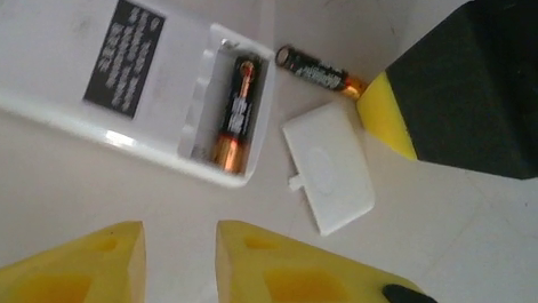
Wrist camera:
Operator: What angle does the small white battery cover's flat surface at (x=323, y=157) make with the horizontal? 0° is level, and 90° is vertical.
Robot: 5°
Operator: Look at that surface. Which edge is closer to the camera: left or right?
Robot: left
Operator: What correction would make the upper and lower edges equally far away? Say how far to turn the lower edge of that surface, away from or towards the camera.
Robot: turn it 3° away from the camera
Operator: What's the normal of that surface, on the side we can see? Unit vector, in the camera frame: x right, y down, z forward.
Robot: [0.52, -0.04, -0.85]
